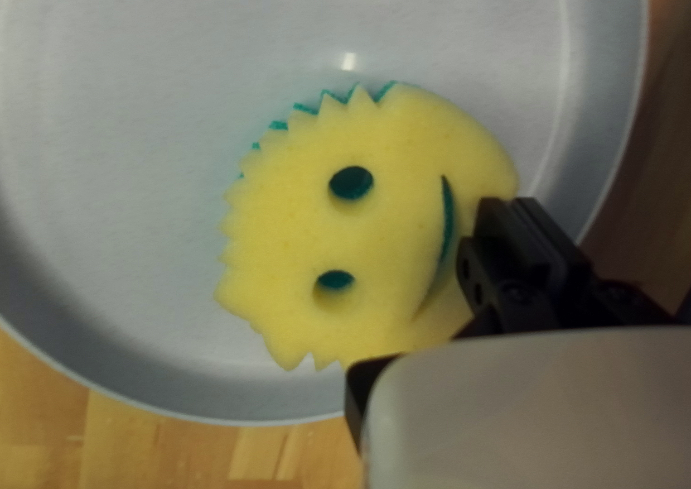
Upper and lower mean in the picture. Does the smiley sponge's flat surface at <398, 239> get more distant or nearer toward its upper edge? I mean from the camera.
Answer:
nearer
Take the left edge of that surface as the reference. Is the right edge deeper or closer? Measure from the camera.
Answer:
deeper
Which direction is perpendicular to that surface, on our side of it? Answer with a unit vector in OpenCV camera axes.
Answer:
[0.11, 0.28, -0.96]
